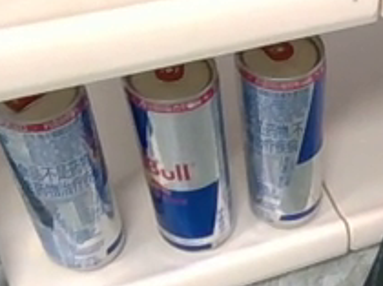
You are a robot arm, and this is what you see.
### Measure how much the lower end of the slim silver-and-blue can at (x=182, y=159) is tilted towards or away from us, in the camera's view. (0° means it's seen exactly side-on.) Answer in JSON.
{"direction": "away", "degrees": 45}

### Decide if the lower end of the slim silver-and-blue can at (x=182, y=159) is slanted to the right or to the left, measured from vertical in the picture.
Right

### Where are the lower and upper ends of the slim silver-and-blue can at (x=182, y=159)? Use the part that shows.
(x=197, y=250) and (x=167, y=63)

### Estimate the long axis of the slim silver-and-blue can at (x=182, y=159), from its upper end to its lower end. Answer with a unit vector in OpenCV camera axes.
[0.08, 0.73, 0.68]

